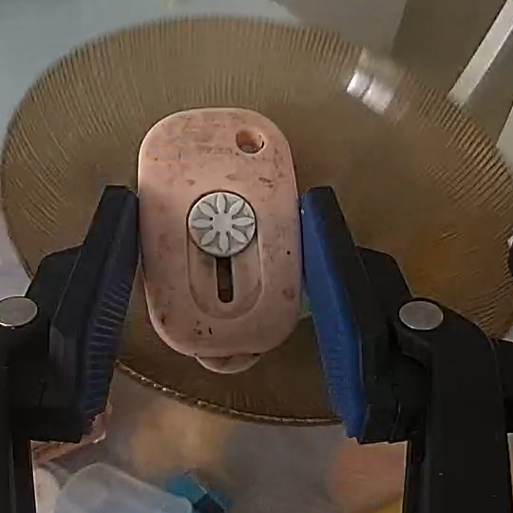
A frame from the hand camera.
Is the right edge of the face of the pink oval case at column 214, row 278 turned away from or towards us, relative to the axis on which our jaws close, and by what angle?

Towards us by 3°.

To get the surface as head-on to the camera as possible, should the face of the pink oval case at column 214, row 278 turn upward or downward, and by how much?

Turn it downward by 1°.

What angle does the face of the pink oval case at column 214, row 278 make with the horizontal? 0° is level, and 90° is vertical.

36°.

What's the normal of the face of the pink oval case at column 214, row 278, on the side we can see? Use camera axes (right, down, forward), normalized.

(0.03, -0.05, -1.00)

